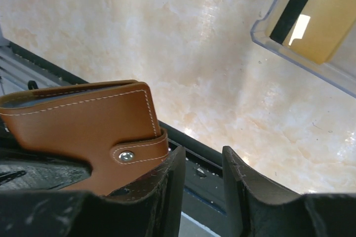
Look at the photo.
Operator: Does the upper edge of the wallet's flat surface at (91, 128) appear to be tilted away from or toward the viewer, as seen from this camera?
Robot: toward
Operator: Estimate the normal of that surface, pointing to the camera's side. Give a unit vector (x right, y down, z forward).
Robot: x=0.19, y=0.62, z=-0.76
